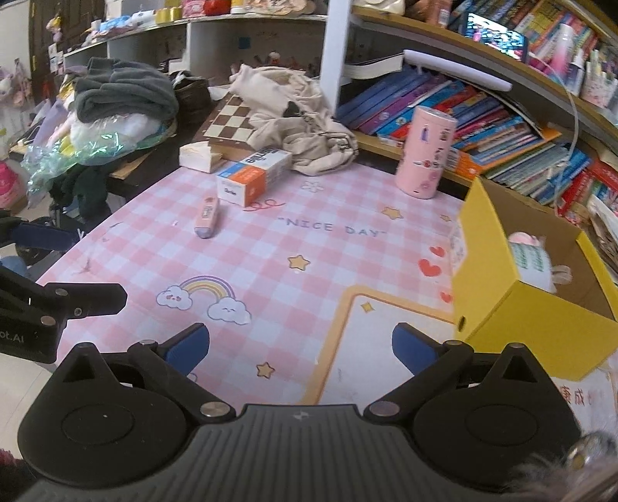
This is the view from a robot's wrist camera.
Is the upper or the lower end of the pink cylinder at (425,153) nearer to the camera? Upper.
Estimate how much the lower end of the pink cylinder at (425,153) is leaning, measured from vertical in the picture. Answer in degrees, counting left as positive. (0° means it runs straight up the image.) 17
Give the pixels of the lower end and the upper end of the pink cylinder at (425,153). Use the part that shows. (411,195) and (436,110)
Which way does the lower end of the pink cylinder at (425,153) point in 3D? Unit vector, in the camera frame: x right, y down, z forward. (-0.12, 0.76, 0.64)
